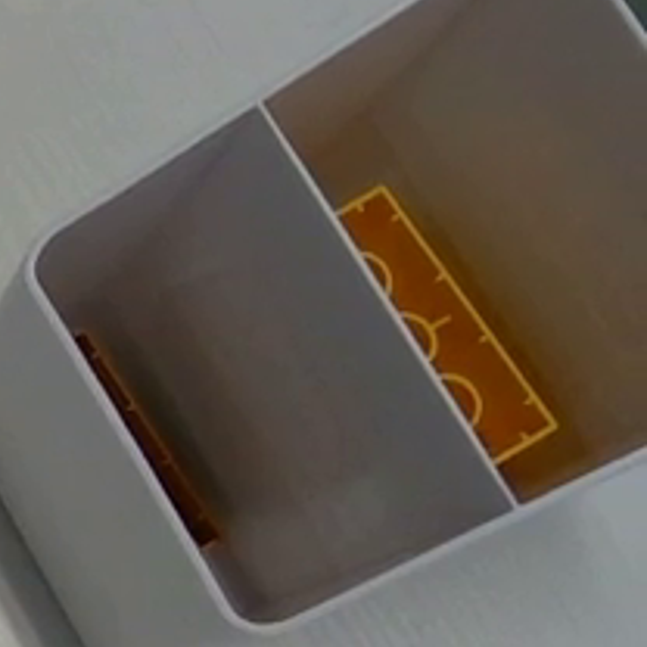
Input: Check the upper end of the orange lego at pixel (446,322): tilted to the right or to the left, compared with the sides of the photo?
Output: Left.
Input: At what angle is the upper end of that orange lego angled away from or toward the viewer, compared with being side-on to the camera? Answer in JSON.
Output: {"direction": "away", "degrees": 5}
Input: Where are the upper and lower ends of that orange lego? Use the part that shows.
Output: (363,196) and (530,450)
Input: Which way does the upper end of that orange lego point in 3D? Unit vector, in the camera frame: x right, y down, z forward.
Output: x=-0.52, y=-0.84, z=0.13
